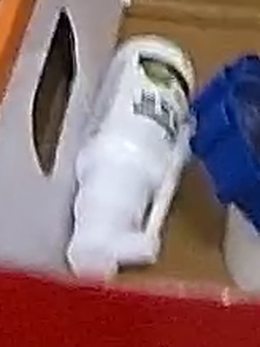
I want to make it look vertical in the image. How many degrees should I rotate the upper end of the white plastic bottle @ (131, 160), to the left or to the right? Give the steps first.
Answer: Ends: upper (162, 38); lower (101, 282)
Result: turn it 14° left
